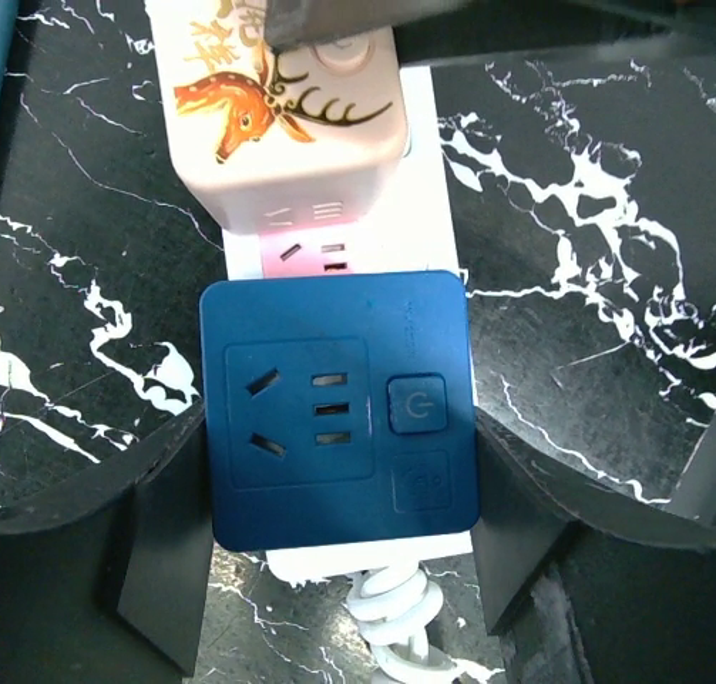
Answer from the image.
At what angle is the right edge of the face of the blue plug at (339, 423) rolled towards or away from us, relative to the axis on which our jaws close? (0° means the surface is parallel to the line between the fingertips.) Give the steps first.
Normal (right, down, forward): [0.06, -0.05, -1.00]
Line between the fingertips: [1.00, 0.01, 0.01]
Result: 3 degrees away
